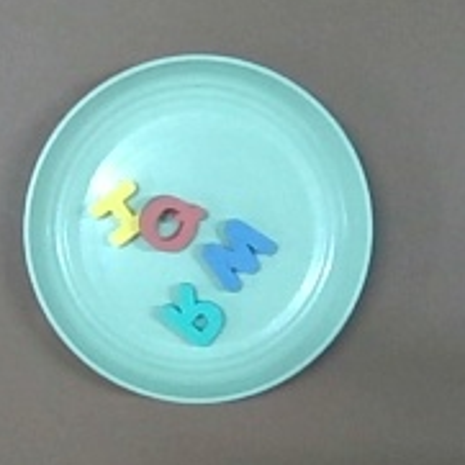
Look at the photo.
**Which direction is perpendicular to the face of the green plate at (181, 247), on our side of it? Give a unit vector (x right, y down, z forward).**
(0.08, 0.00, -1.00)

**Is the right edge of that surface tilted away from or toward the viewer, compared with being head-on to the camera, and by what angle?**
Away by 2°

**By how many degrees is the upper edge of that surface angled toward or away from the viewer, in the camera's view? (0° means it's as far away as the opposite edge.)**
Toward by 1°

